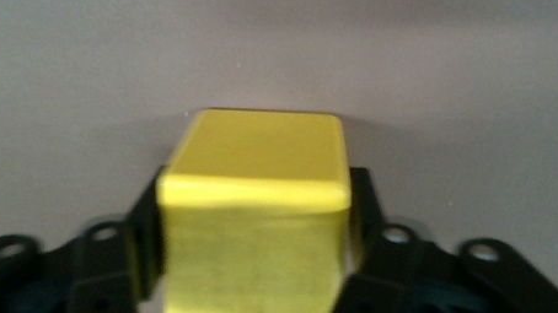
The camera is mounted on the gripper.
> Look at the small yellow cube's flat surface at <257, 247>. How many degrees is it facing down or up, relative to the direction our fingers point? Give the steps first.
Normal (right, down, forward): [-0.06, 0.45, -0.89]
Fingers: [0.03, -0.38, 0.92]
Result: down by 4°
